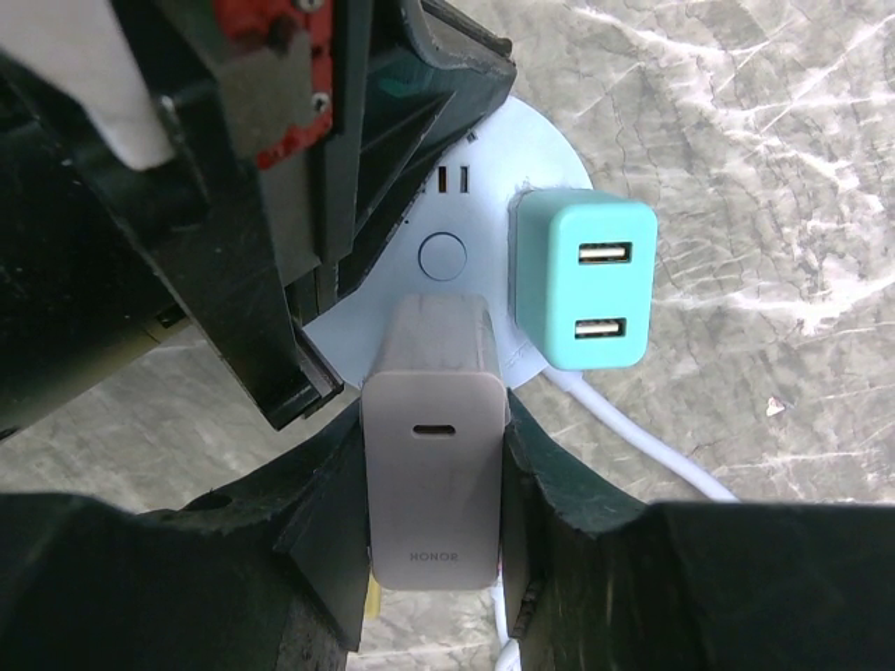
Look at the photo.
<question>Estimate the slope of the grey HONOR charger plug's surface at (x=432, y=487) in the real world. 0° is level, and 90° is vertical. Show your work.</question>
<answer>Normal (right, down, forward): [0.02, 0.27, -0.96]
Up: [0.08, 0.33, -0.94]
Result: 5 degrees</answer>
